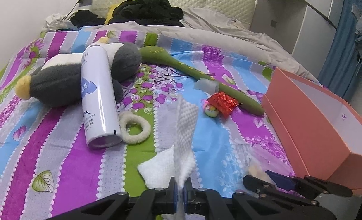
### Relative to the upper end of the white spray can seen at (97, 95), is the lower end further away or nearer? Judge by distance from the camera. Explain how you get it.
Ends: lower (106, 147); upper (93, 44)
Axis, upper to lower (right, down, forward): (0.34, 0.85, -0.40)
Result: nearer

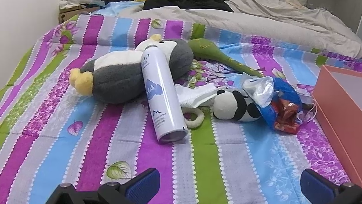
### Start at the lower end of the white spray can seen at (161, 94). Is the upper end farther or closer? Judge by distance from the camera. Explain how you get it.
Ends: upper (149, 46); lower (174, 141)
Axis, lower to upper (right, down, forward): (-0.27, -0.84, 0.47)
Result: farther

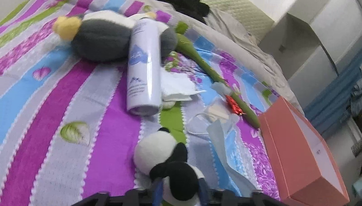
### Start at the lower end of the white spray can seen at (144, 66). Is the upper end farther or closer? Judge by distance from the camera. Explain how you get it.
Ends: upper (146, 18); lower (144, 115)
Axis, lower to upper (right, down, forward): (-0.07, -0.93, 0.35)
Result: farther

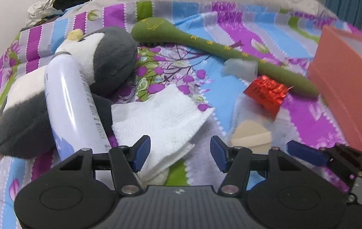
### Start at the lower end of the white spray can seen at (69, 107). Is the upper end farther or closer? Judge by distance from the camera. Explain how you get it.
Ends: upper (60, 52); lower (86, 161)
Axis, lower to upper (right, down, forward): (-0.47, -0.86, 0.19)
Result: farther

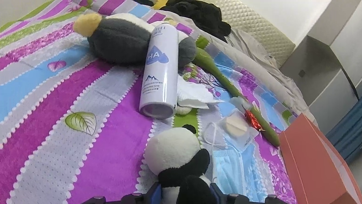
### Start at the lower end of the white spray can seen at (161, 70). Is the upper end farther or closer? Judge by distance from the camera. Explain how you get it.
Ends: upper (168, 22); lower (155, 118)
Axis, lower to upper (right, down, forward): (0.03, -0.87, 0.49)
Result: farther

